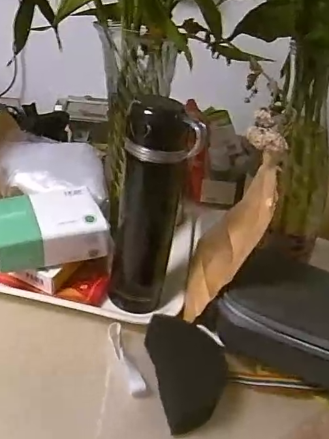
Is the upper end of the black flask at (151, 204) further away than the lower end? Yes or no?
No.
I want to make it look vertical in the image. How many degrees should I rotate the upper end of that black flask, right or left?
Turn it 10 degrees left.
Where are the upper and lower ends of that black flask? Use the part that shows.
(166, 97) and (128, 311)
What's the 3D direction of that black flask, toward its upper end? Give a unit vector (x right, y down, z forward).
x=0.20, y=-0.85, z=-0.49
